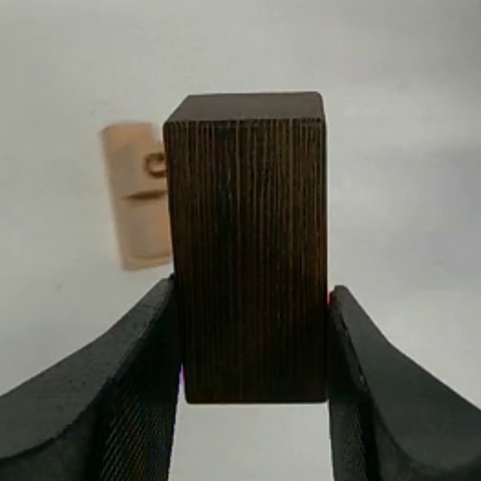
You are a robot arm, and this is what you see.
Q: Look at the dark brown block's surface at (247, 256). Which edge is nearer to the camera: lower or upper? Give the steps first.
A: Normal (right, down, forward): x=-0.06, y=0.33, z=-0.94
Result: The upper edge.
